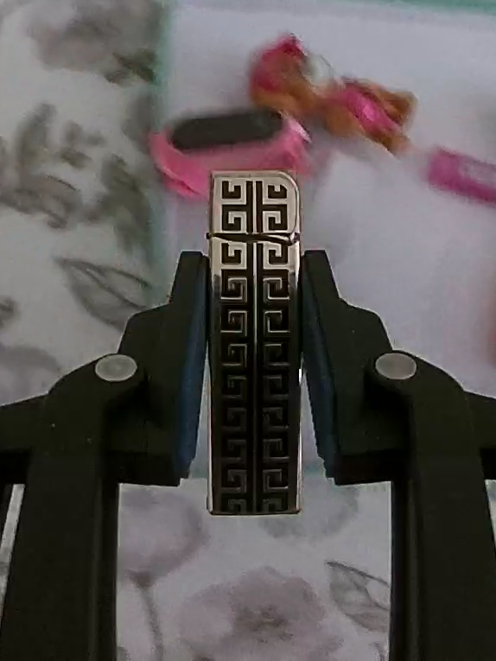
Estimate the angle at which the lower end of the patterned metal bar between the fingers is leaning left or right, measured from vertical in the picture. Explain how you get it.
Ends: lower (253, 514); upper (256, 171)
Result: 0 degrees
